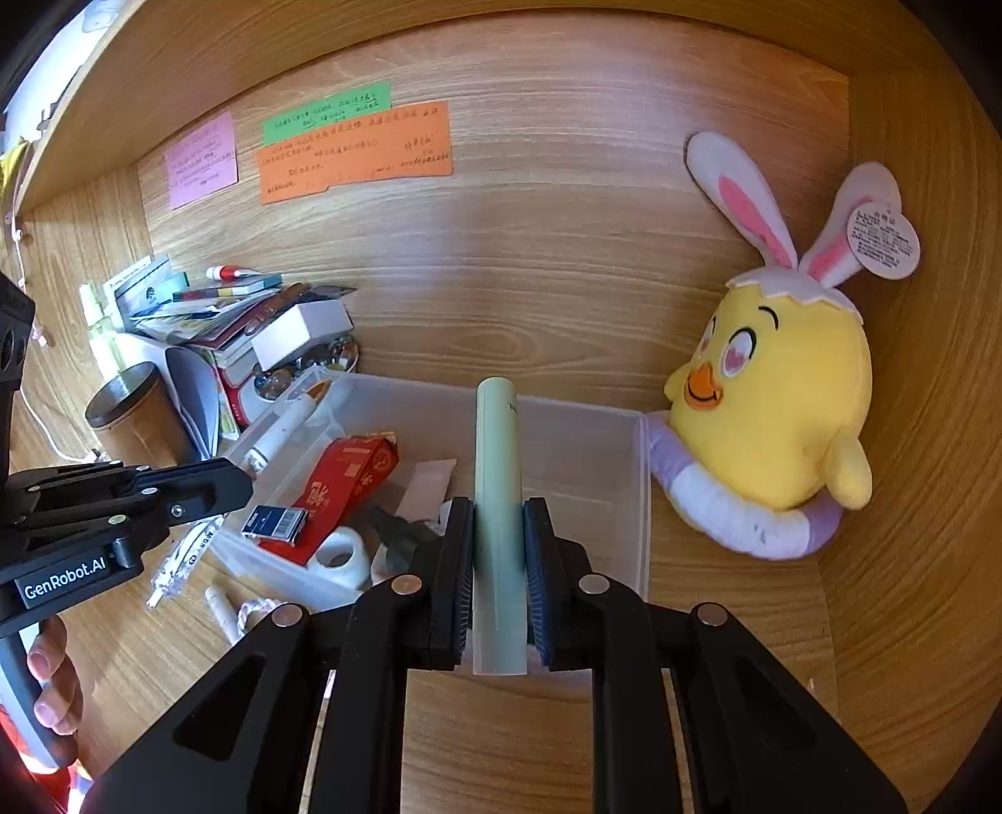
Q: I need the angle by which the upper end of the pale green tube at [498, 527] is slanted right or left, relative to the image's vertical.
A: 1° left.
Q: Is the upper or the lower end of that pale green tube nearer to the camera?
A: Lower.
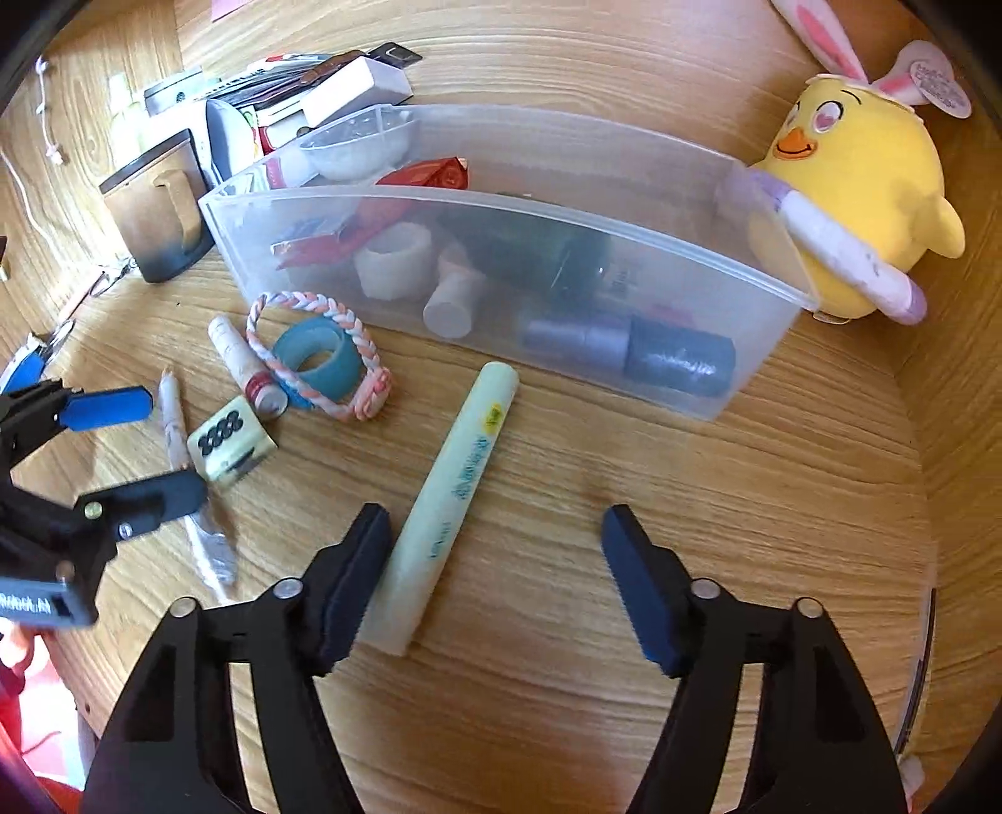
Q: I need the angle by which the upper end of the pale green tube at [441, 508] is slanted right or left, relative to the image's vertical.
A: 24° right.
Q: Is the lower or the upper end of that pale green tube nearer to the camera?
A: Lower.
